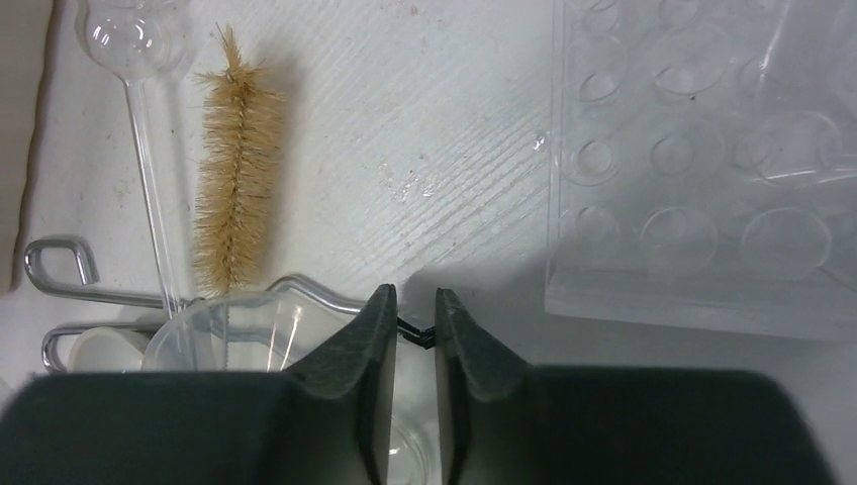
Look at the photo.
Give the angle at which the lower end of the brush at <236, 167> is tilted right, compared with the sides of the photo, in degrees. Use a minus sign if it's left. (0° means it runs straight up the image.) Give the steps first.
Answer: Ends: lower <230, 295>; upper <244, 30>
Result: -3
